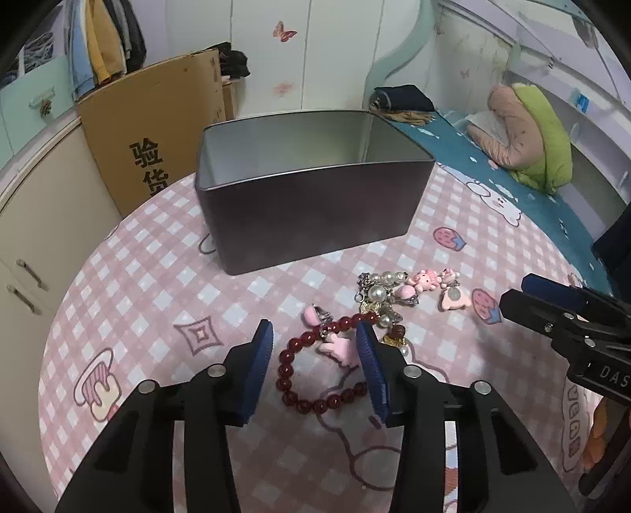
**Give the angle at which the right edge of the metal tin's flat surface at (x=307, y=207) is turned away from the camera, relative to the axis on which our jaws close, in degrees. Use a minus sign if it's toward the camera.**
19

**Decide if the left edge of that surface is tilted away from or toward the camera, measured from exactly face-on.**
Toward the camera

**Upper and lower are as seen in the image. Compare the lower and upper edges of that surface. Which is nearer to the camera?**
The upper edge

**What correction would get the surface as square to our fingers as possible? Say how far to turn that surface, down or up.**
Turn it 39 deg up

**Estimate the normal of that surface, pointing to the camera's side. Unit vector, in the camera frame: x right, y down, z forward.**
(0.33, 0.75, -0.58)

